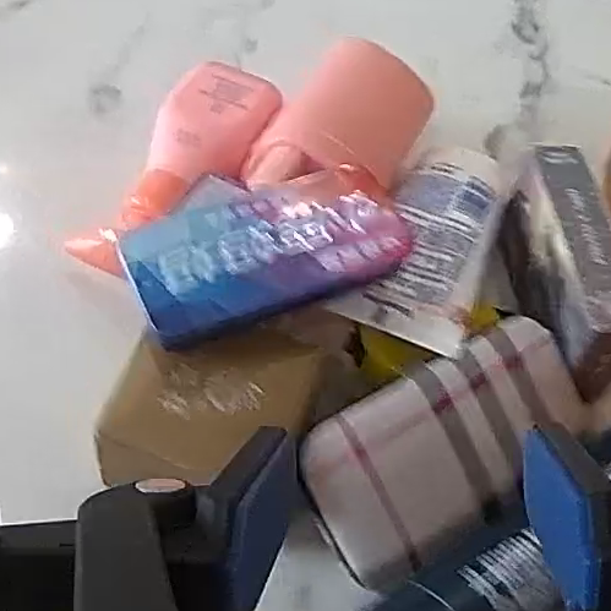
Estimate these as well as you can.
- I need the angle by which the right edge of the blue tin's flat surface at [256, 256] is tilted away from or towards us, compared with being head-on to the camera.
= Away by 5 degrees
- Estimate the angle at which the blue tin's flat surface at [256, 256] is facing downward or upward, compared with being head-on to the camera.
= Up by 36 degrees
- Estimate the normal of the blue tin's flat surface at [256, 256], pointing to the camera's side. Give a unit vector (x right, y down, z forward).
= (0.11, -0.54, -0.83)
